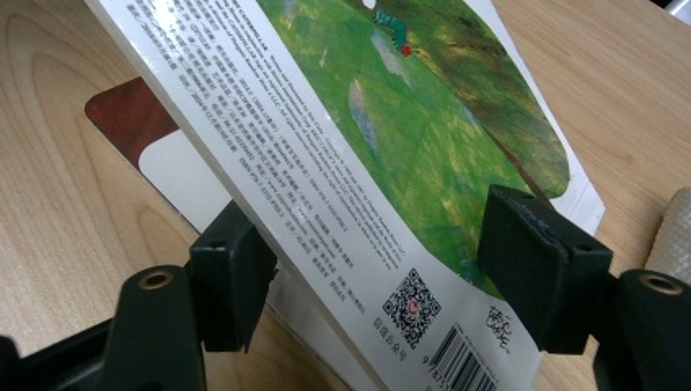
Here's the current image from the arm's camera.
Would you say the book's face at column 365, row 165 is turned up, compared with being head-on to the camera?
Yep
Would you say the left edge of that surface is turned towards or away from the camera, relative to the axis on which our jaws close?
Towards
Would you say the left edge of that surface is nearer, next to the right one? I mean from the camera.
Yep
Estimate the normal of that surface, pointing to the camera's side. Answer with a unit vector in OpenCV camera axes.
[0.51, -0.19, -0.84]
